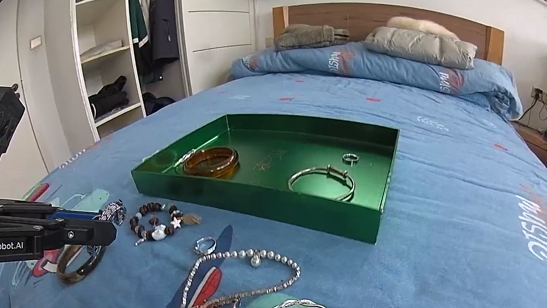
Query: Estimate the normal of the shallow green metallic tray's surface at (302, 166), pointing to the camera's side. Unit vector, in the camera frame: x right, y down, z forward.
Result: x=-0.09, y=-0.91, z=-0.42
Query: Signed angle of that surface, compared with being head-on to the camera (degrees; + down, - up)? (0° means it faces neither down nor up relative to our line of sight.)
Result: -62
